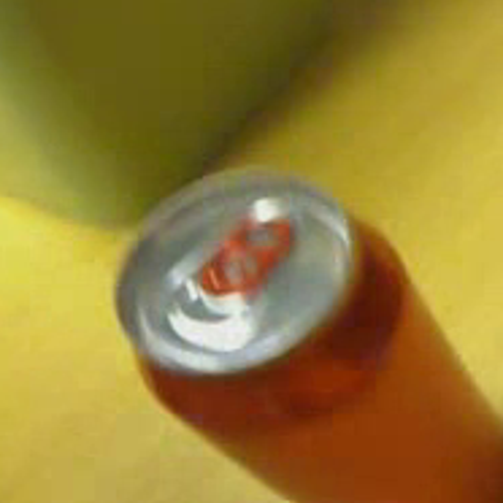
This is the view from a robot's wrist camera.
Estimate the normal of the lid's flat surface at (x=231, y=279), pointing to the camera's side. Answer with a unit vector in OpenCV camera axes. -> x=-0.42, y=-0.56, z=-0.72
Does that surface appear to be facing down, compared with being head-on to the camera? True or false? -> False
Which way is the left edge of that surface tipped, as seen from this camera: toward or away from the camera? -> Away from the camera
